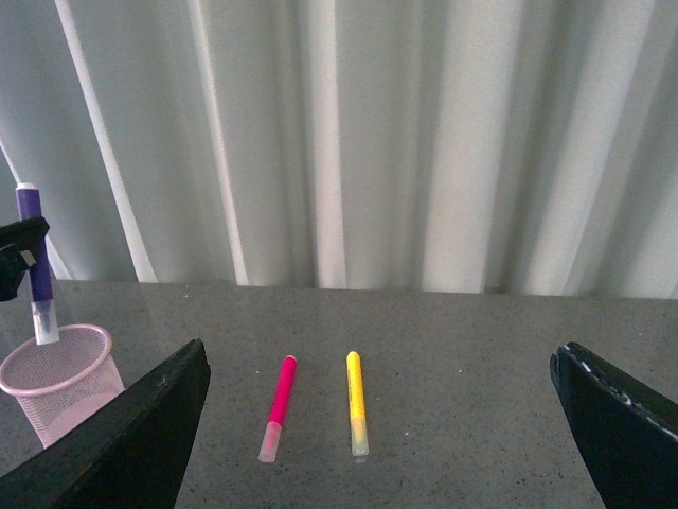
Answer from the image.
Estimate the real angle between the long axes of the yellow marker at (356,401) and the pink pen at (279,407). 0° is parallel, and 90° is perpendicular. 7°.
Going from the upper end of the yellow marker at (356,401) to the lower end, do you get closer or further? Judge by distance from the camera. Closer.
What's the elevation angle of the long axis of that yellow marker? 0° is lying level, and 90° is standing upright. 3°.
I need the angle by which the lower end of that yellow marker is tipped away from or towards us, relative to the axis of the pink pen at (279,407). 0°.
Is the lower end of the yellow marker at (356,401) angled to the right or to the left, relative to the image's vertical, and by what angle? Right by 4°.
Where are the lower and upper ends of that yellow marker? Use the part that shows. (360,455) and (352,351)
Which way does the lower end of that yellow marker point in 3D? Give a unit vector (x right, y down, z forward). (0.03, 0.52, -0.85)
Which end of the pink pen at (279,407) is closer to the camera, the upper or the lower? Lower.
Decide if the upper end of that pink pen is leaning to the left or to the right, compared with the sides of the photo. Right.
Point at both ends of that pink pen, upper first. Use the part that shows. (292,355) and (265,462)
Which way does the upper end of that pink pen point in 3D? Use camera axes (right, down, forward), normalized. (0.09, -0.51, 0.85)
